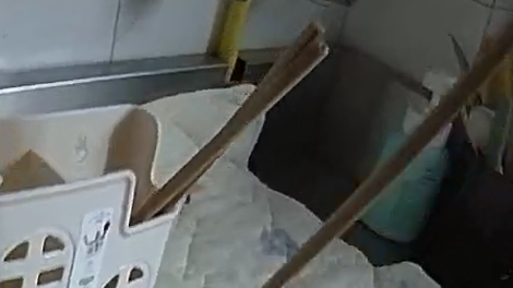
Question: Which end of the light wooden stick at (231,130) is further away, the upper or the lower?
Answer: lower

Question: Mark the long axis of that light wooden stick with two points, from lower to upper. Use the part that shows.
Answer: (136,227) and (324,32)

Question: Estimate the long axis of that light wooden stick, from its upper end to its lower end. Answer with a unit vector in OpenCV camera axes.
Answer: (-0.62, 0.60, 0.50)

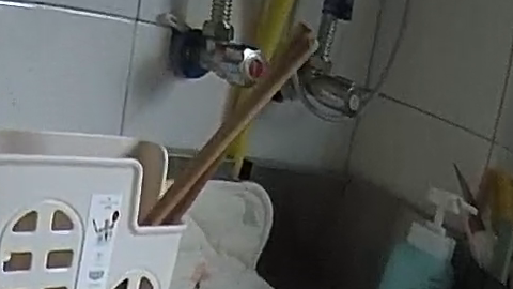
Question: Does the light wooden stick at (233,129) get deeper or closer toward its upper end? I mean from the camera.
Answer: closer

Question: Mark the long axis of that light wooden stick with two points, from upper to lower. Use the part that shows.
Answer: (313,32) and (152,230)

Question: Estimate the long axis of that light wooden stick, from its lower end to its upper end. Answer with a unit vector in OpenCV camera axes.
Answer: (0.60, -0.72, -0.35)

